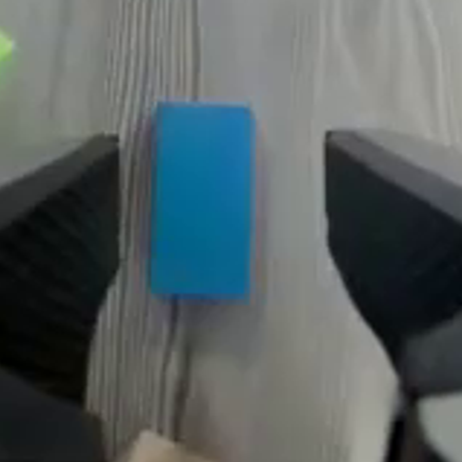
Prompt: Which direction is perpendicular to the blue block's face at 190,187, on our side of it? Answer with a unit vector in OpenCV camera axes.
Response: (0.04, 0.20, -0.98)

